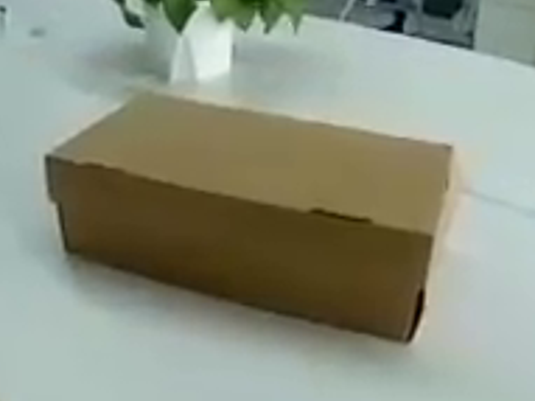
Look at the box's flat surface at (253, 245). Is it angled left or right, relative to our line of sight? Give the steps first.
Normal (right, down, forward): (-0.36, 0.48, -0.80)
Result: Left

